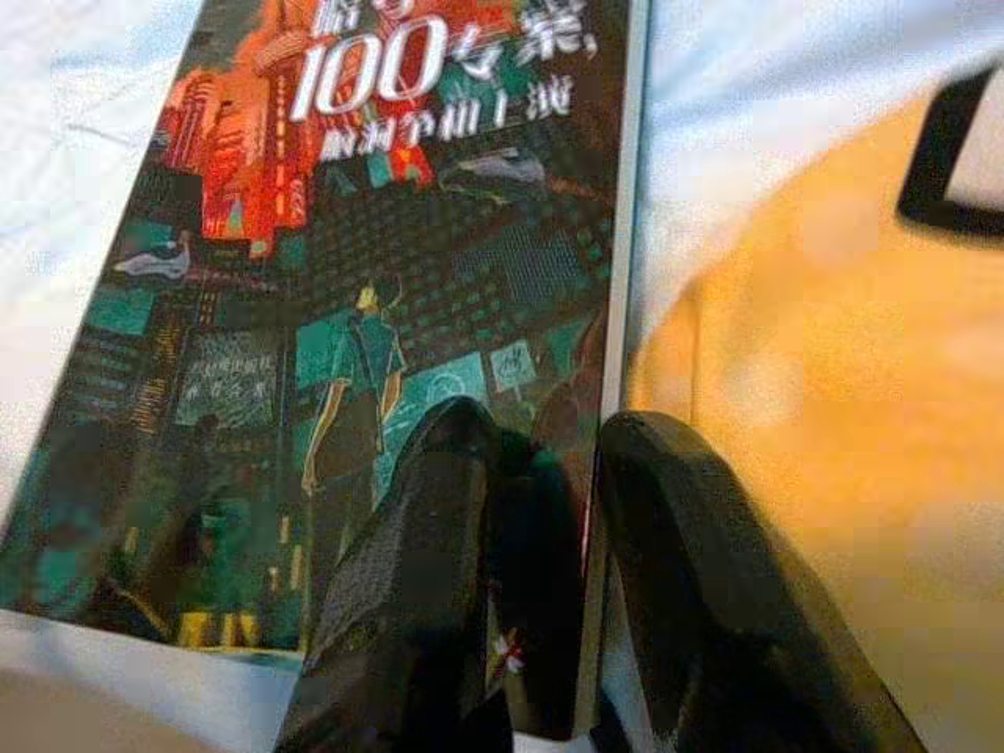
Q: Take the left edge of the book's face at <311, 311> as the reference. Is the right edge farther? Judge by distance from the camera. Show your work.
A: Normal (right, down, forward): [-0.36, -0.33, -0.87]
Result: no
